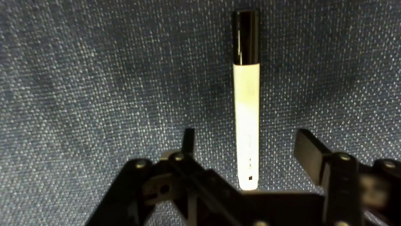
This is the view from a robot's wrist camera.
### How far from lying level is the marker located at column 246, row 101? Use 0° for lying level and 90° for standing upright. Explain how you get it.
Ends: lower column 248, row 190; upper column 244, row 9
Axis, upper to lower (right, down, forward): x=0.09, y=0.93, z=0.35
Up: x=0.01, y=0.36, z=-0.93
Result: 1°.

